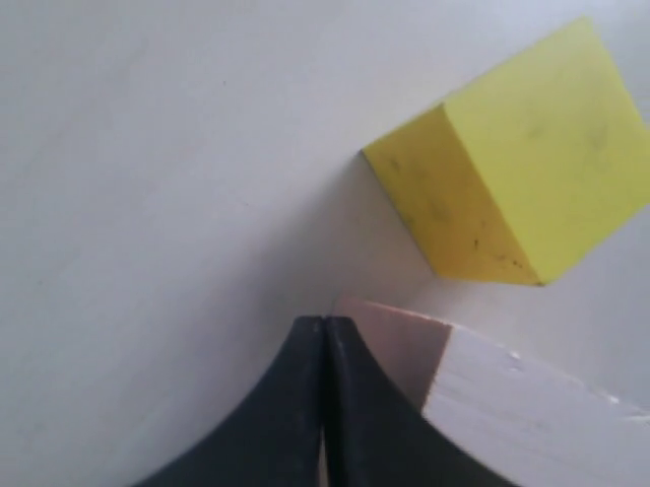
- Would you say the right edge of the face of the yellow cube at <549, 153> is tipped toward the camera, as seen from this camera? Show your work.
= Normal (right, down, forward): x=0.28, y=-0.02, z=-0.96
Result: no
